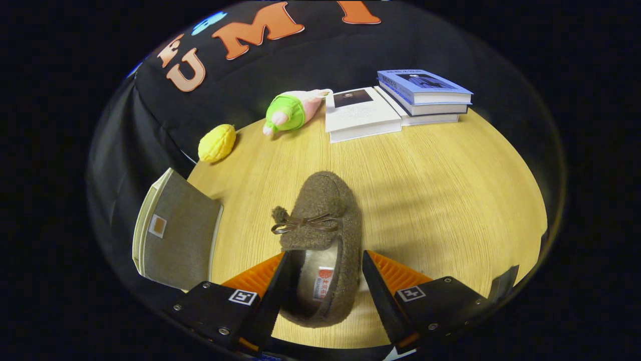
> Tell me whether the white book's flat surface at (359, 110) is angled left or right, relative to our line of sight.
left
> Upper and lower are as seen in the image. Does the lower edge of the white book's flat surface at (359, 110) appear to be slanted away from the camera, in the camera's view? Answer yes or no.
no
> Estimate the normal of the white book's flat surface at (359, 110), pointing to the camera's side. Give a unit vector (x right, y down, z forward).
[-0.34, -0.57, -0.75]
